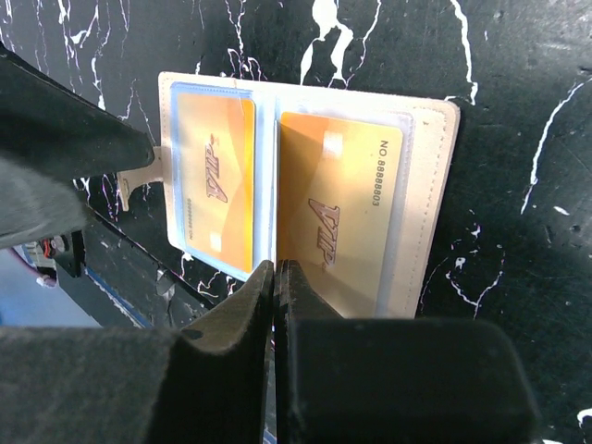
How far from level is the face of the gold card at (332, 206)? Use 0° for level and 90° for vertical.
3°.

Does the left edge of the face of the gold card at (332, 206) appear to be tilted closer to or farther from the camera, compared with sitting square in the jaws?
Farther from the camera.

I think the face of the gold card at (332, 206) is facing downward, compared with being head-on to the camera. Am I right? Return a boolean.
True

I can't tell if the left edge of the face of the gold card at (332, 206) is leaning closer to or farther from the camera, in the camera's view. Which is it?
Farther from the camera.

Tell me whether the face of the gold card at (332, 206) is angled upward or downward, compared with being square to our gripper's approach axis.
Upward.

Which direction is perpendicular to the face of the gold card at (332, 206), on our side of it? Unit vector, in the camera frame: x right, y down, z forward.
x=-0.55, y=0.26, z=-0.79

